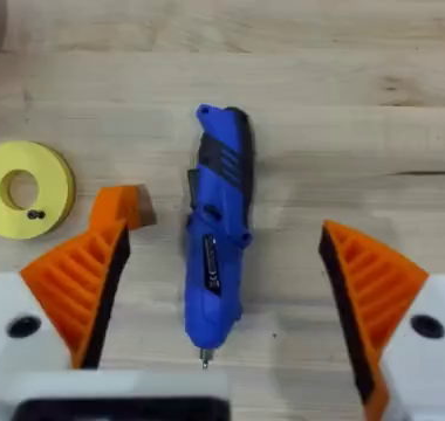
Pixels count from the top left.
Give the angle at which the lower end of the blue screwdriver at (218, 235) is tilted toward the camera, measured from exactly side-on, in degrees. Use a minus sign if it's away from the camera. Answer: -3
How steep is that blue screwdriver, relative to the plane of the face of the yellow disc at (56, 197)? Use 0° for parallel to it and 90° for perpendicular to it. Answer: 3 degrees.
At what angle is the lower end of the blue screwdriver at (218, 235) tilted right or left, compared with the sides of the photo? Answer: 5 degrees left.
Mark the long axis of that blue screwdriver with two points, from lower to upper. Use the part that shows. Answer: (206, 369) and (229, 106)
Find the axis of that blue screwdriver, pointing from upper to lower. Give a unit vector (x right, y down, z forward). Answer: (-0.09, 1.00, -0.01)
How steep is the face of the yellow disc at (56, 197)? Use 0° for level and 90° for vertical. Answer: 1 degree.
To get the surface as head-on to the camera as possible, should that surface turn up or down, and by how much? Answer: Turn it 1 degree up.
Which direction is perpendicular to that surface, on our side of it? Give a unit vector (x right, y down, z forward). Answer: (-0.04, 0.05, -1.00)
